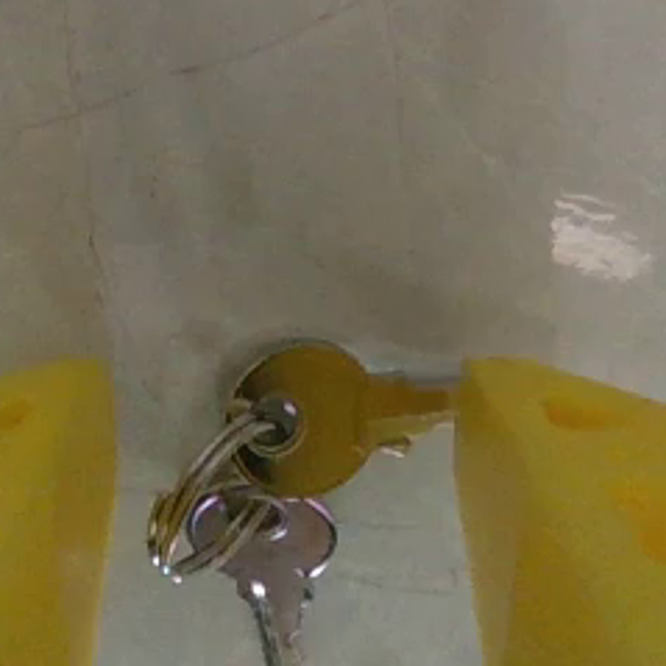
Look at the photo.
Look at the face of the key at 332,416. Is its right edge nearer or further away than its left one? Further away.
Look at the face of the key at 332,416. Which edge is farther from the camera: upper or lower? The lower edge.
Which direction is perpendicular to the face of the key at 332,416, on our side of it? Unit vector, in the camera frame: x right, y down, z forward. [0.19, 0.50, -0.85]
